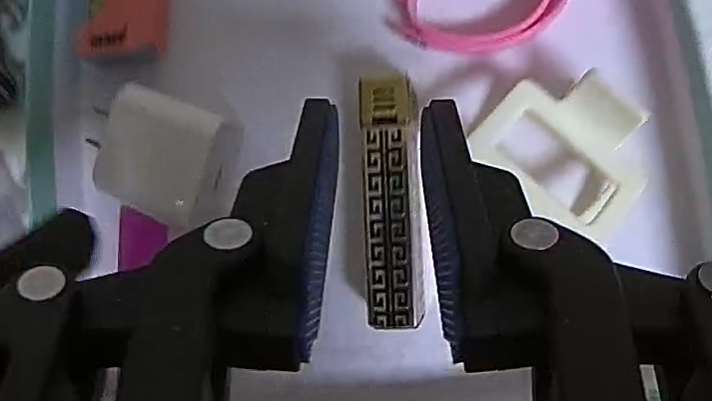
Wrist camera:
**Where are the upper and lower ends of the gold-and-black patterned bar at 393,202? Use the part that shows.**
383,72 and 402,330

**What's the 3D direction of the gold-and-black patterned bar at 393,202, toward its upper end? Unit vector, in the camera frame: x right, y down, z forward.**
x=-0.07, y=-1.00, z=-0.04

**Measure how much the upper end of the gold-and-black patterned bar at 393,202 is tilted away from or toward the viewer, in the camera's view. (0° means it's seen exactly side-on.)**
Toward by 3°

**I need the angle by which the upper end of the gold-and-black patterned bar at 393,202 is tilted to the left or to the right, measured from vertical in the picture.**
Left by 4°

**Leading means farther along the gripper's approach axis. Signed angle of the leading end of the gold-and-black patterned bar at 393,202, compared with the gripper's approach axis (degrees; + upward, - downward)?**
55

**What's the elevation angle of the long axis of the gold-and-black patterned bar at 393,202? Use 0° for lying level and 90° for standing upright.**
2°

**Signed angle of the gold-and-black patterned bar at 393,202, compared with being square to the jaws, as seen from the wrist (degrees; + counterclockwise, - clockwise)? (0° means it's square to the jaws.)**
5

